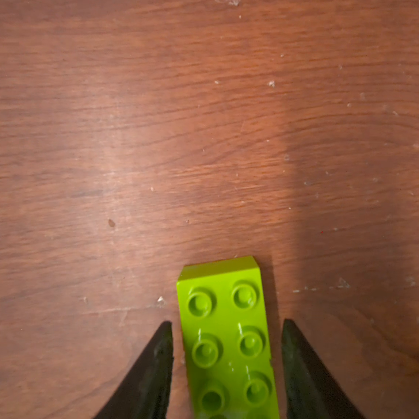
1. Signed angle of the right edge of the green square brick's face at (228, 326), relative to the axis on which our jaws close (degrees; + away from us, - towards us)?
3
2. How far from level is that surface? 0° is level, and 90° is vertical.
5 degrees
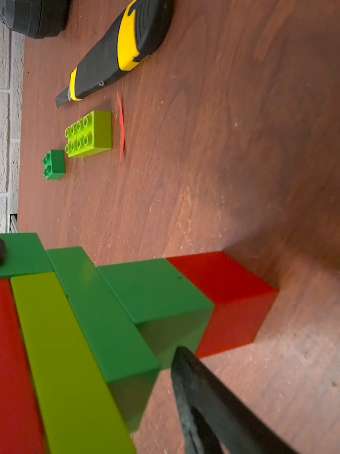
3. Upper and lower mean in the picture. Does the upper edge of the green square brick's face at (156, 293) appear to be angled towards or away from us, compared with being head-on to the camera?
away from us
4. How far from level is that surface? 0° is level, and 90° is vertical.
90 degrees
